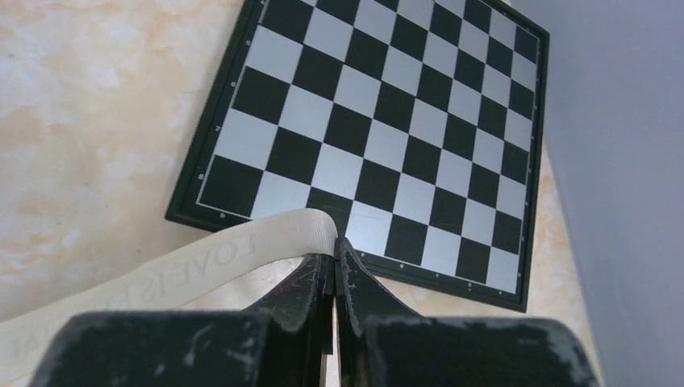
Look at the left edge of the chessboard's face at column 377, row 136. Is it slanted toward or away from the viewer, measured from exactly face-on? toward
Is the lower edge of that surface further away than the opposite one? no
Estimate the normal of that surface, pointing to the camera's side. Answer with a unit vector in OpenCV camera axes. (0.39, -0.15, -0.91)
